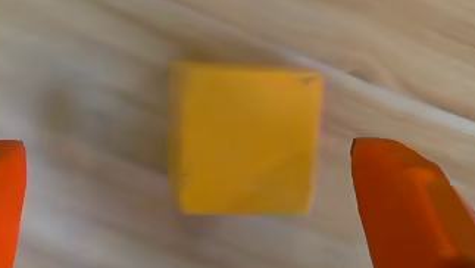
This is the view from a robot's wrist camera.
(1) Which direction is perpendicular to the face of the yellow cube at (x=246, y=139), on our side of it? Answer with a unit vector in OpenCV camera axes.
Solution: x=0.18, y=0.17, z=-0.97
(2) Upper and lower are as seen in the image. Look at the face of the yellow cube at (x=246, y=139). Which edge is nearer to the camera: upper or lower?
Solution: Upper.
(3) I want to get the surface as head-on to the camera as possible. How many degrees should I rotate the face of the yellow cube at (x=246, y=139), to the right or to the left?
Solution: Turn it left by 11°.
